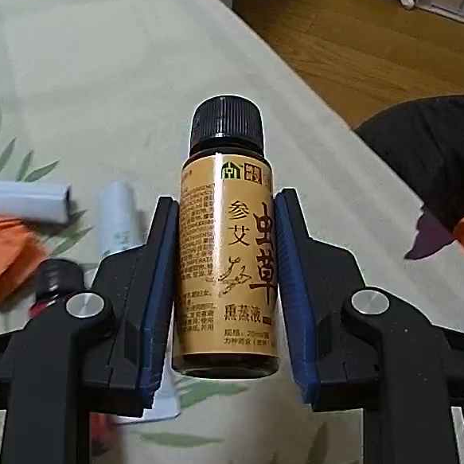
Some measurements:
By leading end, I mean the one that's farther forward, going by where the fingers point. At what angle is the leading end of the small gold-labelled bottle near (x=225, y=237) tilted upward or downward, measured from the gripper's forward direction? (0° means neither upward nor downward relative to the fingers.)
33° up
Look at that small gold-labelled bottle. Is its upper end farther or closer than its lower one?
Farther
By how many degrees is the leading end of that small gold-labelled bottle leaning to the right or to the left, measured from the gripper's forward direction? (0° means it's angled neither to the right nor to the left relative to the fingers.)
1° left
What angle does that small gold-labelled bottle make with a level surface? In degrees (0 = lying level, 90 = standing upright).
8°
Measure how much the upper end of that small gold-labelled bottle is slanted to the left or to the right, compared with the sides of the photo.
1° left
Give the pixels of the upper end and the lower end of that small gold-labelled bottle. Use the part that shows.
(x=222, y=95) and (x=229, y=378)
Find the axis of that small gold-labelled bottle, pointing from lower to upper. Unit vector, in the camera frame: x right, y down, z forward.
[-0.03, -0.90, 0.43]
